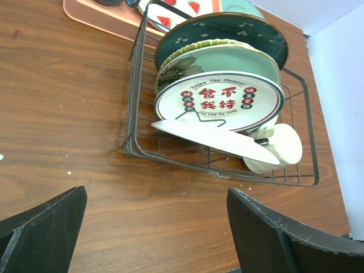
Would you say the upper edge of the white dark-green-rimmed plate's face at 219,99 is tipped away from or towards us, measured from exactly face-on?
Towards.

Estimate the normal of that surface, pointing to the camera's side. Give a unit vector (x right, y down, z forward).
x=-0.02, y=0.93, z=-0.37

